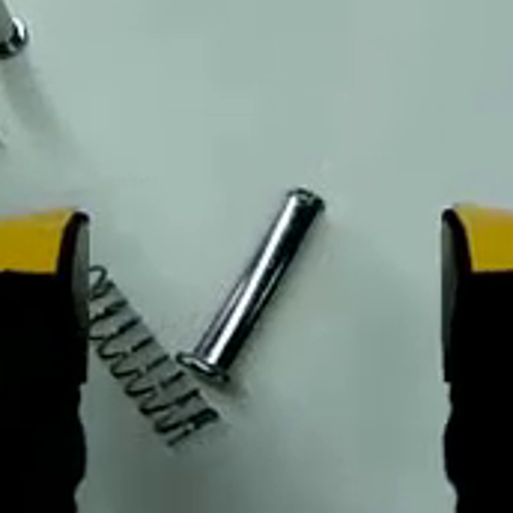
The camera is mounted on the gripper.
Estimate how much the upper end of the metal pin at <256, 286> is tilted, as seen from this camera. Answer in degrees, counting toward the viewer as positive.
-12
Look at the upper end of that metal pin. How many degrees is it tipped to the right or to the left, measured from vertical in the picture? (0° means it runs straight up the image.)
30 degrees right
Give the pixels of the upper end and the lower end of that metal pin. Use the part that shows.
<309, 191> and <200, 378>
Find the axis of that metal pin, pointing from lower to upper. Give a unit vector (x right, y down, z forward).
x=0.47, y=-0.85, z=0.24
